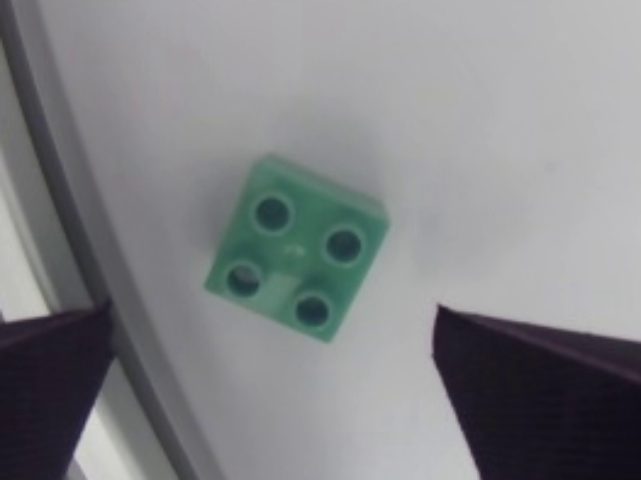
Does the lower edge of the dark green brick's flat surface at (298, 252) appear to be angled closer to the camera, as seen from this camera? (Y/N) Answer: N
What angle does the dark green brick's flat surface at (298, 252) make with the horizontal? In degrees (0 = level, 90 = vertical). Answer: 4°
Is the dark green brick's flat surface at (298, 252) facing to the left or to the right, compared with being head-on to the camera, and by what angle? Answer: 2° to the left
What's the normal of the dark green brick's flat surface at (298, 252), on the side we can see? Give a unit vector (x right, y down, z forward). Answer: (0.01, 0.23, -0.97)
